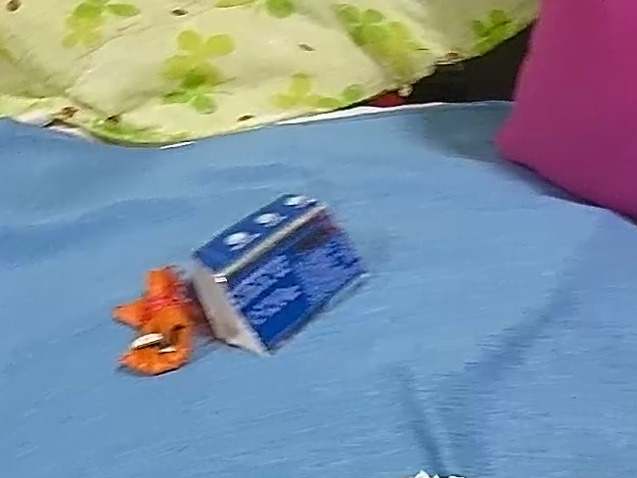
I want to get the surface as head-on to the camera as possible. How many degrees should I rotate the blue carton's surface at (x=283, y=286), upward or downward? turn it 2 degrees down
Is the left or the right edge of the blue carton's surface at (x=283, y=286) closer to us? left
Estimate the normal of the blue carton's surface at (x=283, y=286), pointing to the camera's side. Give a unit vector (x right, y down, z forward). (0.59, -0.08, -0.80)
